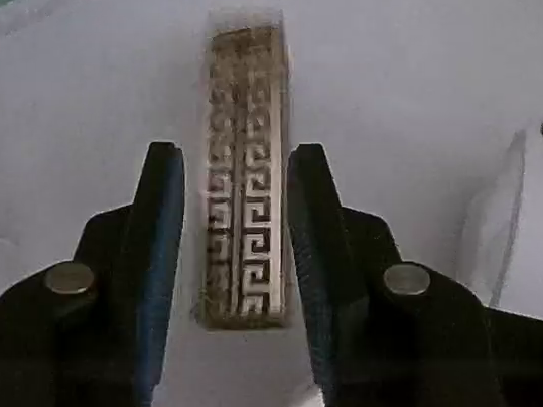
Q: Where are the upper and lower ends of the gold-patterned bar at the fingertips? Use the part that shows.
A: (244, 25) and (245, 329)
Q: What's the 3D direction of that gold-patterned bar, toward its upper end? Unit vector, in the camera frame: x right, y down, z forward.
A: x=-0.02, y=-0.99, z=0.16
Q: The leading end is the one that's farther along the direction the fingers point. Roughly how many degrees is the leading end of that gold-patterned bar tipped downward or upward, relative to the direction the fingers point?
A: 47° upward
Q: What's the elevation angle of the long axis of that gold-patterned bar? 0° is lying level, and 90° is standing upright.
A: 3°
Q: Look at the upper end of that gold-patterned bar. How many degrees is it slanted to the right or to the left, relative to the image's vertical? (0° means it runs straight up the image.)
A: 0°
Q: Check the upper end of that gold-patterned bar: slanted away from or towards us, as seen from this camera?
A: away from us
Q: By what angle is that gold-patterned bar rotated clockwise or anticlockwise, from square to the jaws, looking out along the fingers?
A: 0°
